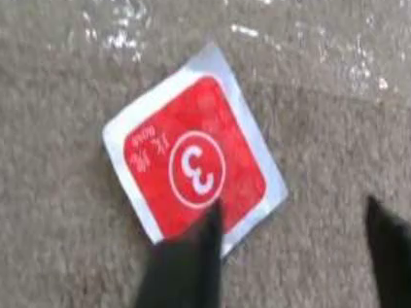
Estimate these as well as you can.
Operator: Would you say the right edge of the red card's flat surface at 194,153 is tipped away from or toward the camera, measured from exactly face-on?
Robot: Away
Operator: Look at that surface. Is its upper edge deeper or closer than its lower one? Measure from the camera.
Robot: Deeper
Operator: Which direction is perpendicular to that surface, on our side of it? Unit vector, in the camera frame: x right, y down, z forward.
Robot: x=0.31, y=-0.17, z=-0.94
